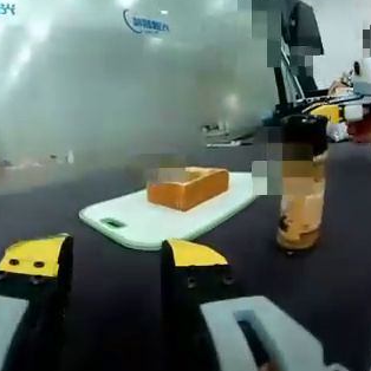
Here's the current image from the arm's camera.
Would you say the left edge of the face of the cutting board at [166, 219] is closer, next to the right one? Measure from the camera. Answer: no
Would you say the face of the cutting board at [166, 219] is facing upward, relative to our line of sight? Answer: yes
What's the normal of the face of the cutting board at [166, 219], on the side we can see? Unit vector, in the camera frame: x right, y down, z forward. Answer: [-0.11, -0.96, -0.25]
